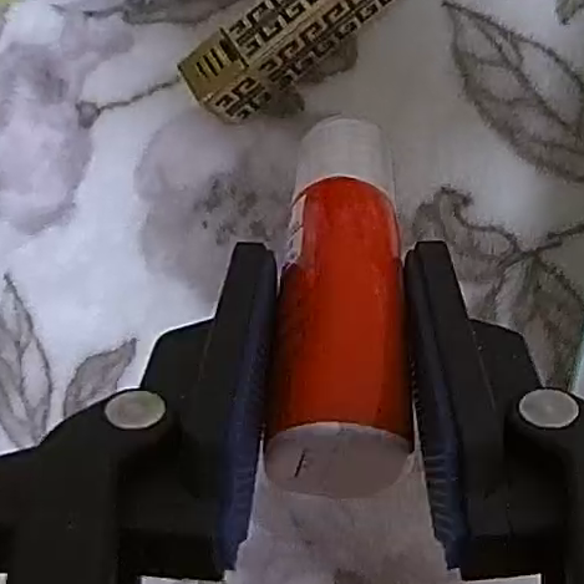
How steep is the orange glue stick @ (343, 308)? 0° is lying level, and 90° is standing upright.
37°

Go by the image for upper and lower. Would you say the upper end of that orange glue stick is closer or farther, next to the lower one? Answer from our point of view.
farther

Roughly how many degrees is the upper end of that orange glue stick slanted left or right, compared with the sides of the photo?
2° right

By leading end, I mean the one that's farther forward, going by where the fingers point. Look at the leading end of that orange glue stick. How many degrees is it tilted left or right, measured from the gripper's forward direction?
3° right

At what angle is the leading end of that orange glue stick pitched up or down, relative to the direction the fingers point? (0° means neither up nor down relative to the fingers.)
17° up

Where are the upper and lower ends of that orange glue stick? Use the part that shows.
(350, 117) and (336, 497)

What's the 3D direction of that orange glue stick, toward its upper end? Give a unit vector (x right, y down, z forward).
[0.08, -0.76, 0.65]

